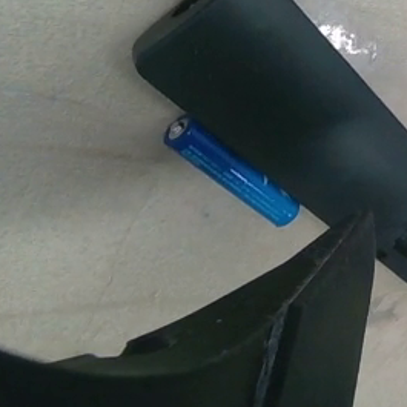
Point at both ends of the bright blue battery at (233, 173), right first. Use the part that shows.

(293, 219) and (170, 125)

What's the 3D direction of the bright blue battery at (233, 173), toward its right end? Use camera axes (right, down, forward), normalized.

(0.72, 0.55, 0.43)

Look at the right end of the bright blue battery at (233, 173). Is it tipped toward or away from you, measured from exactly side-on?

Away.

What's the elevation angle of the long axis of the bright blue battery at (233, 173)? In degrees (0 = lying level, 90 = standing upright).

4°.

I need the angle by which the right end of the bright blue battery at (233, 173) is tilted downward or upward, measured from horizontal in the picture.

37° down.

